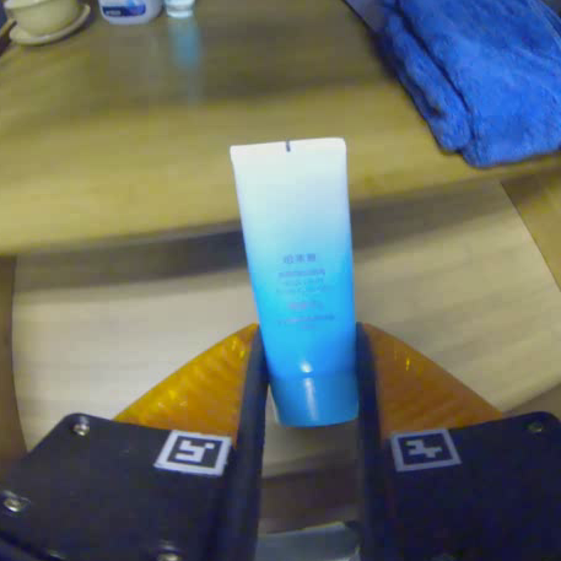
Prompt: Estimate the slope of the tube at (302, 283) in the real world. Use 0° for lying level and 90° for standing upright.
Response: 37°

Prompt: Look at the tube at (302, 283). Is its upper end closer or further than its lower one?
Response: Closer

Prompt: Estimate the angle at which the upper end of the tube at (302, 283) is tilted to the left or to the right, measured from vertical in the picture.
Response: Left by 5°

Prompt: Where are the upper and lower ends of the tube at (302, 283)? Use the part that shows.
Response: (290, 140) and (316, 425)

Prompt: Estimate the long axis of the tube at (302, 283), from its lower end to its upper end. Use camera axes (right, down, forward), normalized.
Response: (-0.08, -0.96, -0.27)

